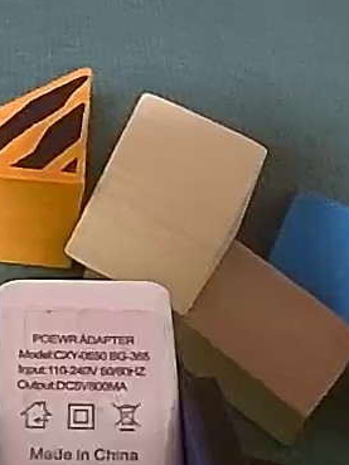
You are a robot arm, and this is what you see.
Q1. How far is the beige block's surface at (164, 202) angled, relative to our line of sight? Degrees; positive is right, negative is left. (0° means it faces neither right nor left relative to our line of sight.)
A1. -11

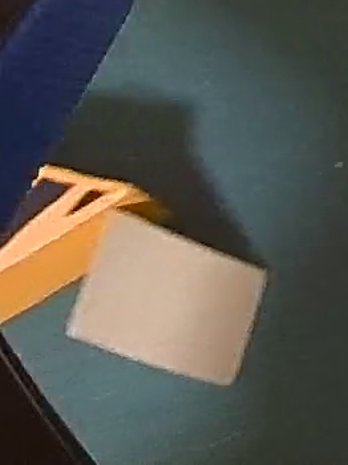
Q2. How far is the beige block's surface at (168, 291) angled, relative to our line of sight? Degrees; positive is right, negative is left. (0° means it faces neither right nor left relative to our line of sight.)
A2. 27

